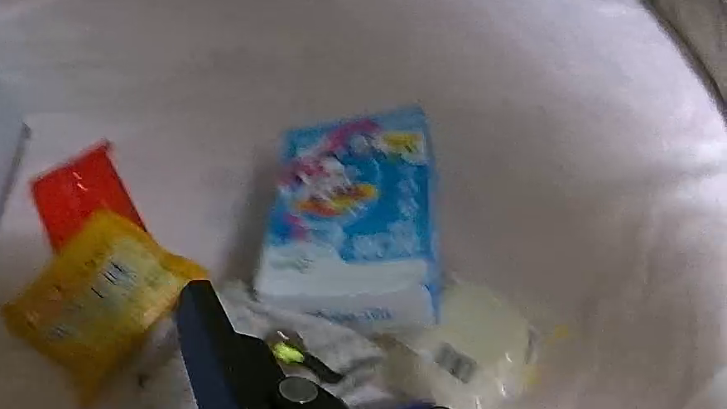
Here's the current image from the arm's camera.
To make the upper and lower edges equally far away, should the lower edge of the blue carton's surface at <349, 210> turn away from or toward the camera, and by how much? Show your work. Normal (right, down, forward): x=-0.22, y=-0.58, z=-0.78
Result: turn it 36 deg away from the camera
